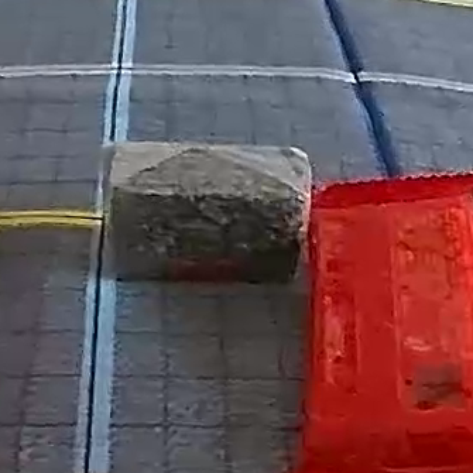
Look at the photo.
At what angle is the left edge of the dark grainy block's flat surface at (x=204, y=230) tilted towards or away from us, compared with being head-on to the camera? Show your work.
Normal (right, down, forward): x=0.06, y=0.59, z=-0.81
Result: 2° towards
